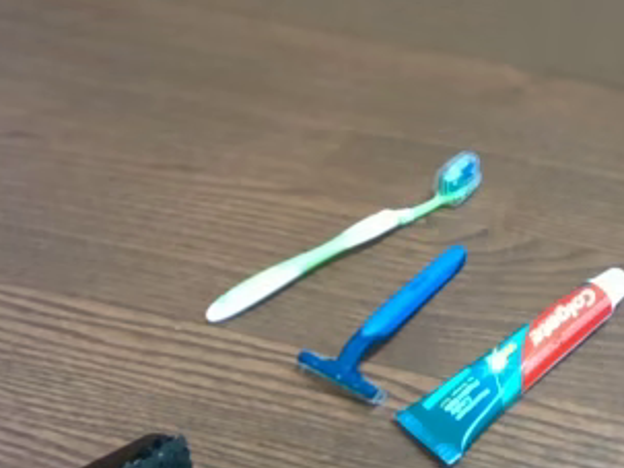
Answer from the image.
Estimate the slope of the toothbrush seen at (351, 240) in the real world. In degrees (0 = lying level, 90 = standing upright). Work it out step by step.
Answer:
Ends: right (486, 173); left (203, 313)
Axis, left to right (right, down, forward): [0.80, -0.39, 0.45]
Up: [-0.04, -0.80, -0.60]
Result: 1 degree
